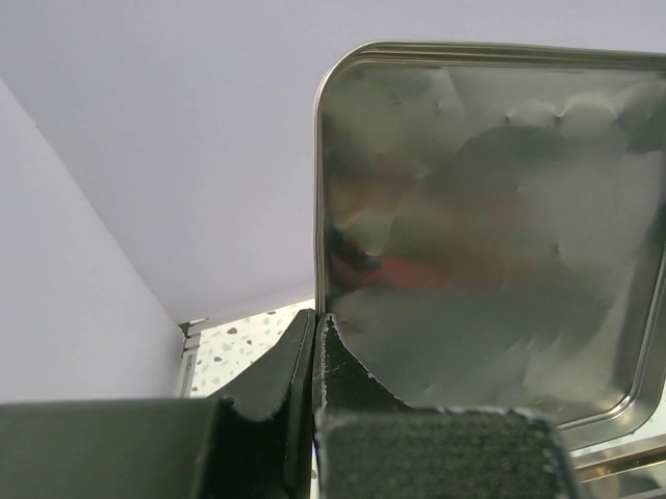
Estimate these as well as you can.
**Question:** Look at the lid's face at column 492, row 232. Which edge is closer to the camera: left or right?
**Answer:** left

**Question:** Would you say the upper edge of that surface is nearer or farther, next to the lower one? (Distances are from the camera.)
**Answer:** nearer

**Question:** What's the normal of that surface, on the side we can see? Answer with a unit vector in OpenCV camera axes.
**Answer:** (0.27, 0.30, -0.92)

